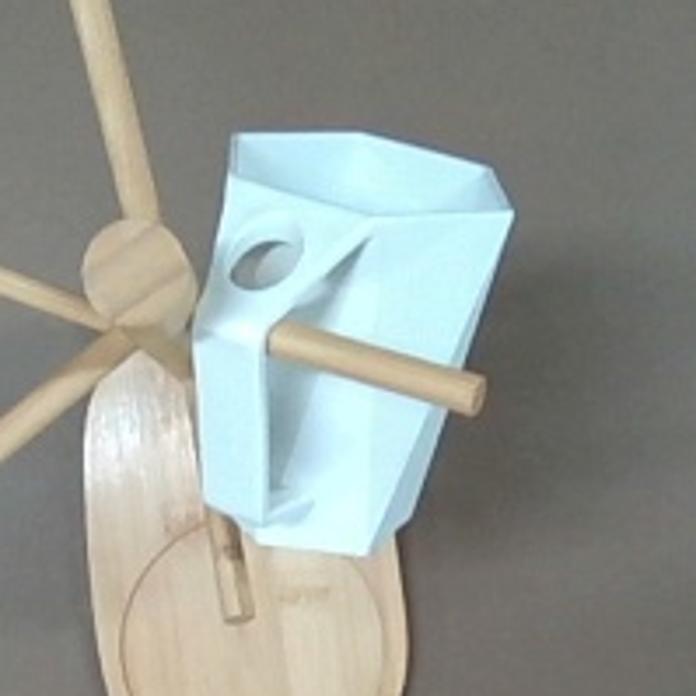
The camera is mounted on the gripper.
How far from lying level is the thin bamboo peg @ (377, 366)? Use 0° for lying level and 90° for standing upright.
23 degrees
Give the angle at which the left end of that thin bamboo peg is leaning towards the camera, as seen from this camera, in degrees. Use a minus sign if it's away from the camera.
-23
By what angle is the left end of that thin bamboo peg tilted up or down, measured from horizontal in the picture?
17 degrees up
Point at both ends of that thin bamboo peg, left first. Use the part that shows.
(270, 333) and (484, 398)
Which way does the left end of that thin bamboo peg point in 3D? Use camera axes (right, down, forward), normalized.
x=-0.88, y=-0.26, z=0.40
